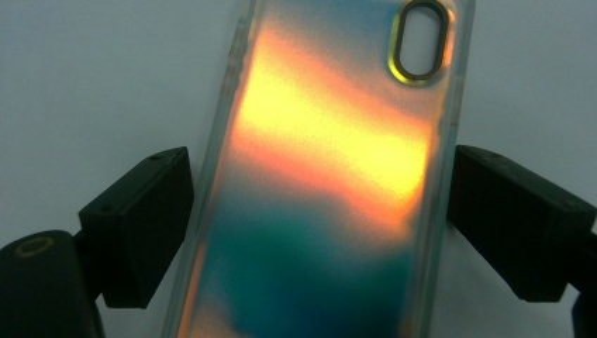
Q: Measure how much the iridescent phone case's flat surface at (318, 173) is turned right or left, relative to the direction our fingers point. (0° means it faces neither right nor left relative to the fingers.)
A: right by 2°
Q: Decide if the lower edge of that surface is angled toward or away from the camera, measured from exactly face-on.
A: toward the camera
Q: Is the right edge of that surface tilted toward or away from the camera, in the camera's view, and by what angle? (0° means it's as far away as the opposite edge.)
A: away from the camera by 6°
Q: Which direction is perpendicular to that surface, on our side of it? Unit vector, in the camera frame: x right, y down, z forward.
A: (0.04, -0.26, -0.96)
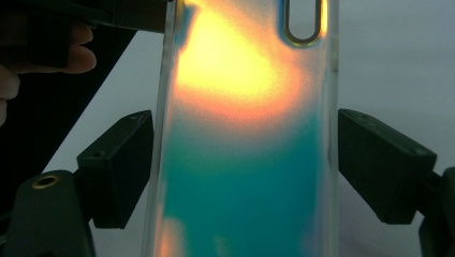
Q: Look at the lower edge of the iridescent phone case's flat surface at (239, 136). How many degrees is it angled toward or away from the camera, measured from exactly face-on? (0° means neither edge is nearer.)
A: toward the camera by 4°
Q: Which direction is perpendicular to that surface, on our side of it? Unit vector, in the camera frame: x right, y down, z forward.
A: (-0.03, -0.11, -0.99)
